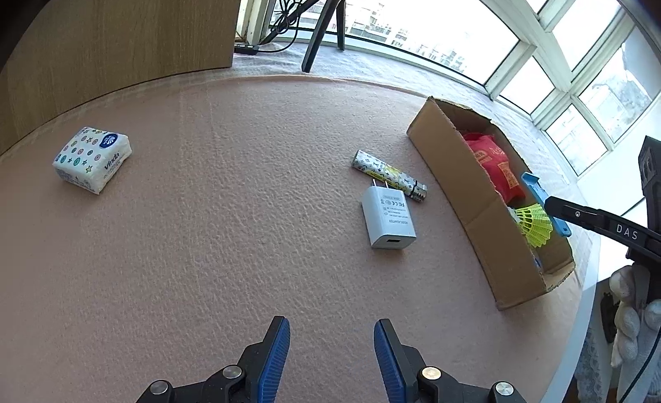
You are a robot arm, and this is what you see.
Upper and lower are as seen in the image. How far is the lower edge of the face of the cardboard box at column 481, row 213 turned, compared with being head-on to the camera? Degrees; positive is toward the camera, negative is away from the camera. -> -7
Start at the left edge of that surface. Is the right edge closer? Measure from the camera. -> Yes
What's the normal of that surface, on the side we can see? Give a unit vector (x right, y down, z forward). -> [-0.92, 0.13, -0.38]
